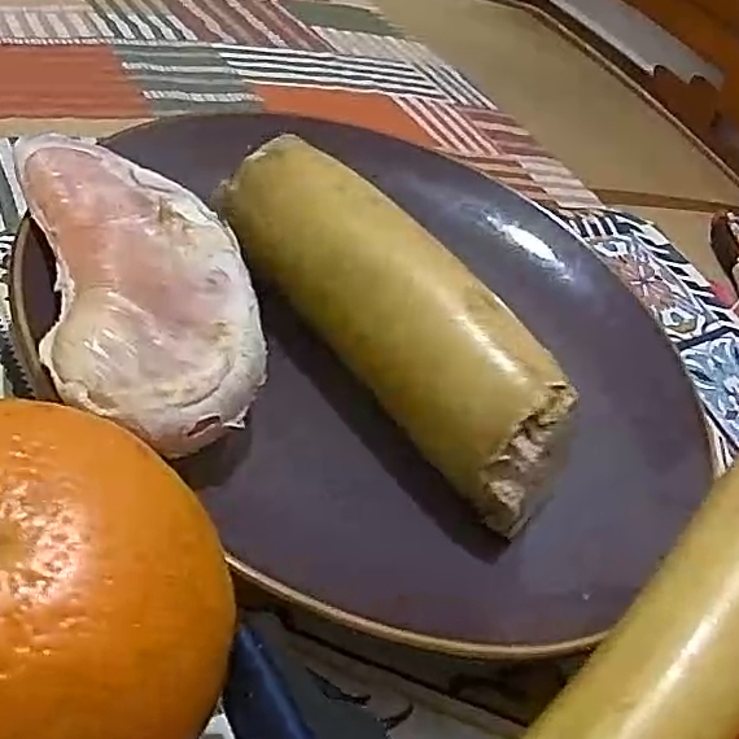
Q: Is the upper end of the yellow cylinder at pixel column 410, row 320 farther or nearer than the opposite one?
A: Farther.
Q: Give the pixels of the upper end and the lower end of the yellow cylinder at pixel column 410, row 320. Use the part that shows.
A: column 248, row 157 and column 556, row 497
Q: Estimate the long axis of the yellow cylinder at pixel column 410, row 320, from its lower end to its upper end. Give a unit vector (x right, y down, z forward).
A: x=-0.59, y=-0.69, z=0.42
